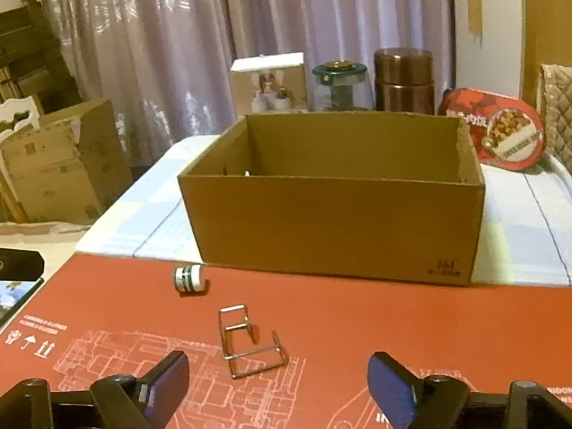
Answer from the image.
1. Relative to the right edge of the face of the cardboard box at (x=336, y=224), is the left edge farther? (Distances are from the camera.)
Yes
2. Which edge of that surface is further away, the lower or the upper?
The lower edge
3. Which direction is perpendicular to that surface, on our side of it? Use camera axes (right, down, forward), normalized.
[-0.27, 0.55, -0.79]
